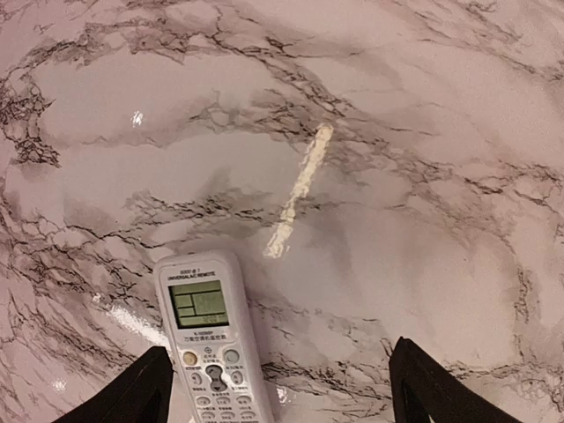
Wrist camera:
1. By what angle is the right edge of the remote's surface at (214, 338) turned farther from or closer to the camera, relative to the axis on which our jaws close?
Closer to the camera by 5°.
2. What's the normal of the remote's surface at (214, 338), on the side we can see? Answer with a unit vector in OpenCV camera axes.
(-0.07, -0.01, -1.00)
